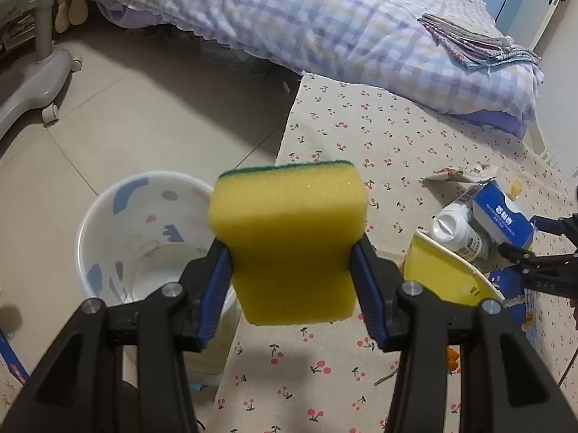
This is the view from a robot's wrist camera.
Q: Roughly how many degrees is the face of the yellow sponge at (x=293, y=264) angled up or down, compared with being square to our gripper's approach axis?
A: Down by 12 degrees
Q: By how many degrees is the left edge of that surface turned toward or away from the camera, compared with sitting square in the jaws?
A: Away from the camera by 1 degree
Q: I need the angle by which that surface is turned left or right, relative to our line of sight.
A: Right by 1 degree
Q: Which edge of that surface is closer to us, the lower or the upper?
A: The upper edge
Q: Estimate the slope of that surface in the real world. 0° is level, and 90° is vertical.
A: 66 degrees
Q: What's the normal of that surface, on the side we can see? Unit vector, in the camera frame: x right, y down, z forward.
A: x=-0.01, y=0.60, z=-0.80
